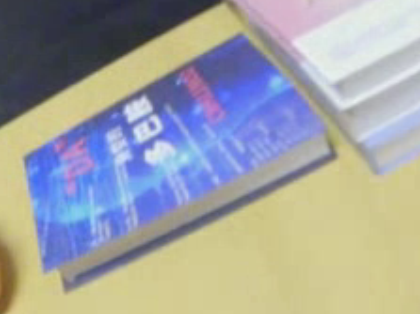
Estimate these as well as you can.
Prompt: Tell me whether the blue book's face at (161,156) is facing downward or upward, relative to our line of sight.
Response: upward

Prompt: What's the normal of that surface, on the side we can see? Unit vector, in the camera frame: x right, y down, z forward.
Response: x=-0.37, y=-0.63, z=-0.69

